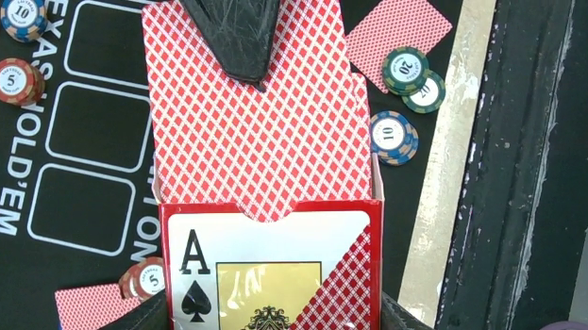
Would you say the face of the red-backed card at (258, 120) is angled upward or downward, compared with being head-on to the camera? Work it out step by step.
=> Normal (right, down, forward): [-0.03, -0.18, -0.98]
Result: upward
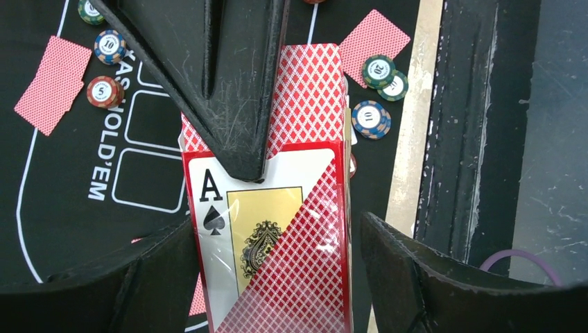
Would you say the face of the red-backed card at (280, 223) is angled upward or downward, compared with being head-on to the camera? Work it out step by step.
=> Normal (right, down, forward): [-0.09, 0.10, -0.99]
Result: downward
